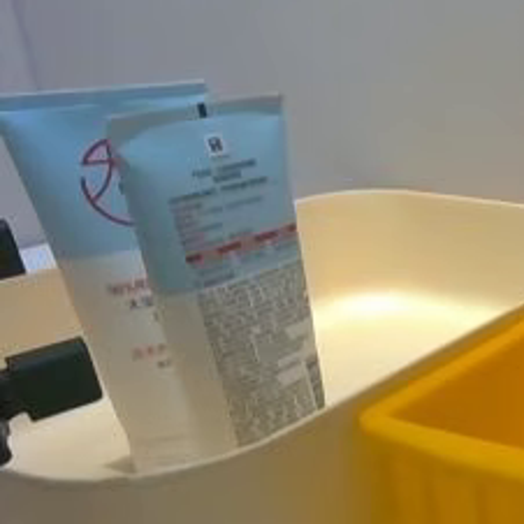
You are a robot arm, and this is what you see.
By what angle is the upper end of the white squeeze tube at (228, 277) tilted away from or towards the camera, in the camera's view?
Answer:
towards the camera by 8 deg
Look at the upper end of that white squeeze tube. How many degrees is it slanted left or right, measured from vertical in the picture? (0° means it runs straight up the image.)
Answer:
left by 12 deg
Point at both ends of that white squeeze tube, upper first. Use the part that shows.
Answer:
(190, 101) and (264, 444)
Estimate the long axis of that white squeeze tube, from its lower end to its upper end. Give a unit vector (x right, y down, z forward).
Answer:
(-0.16, -0.98, -0.12)
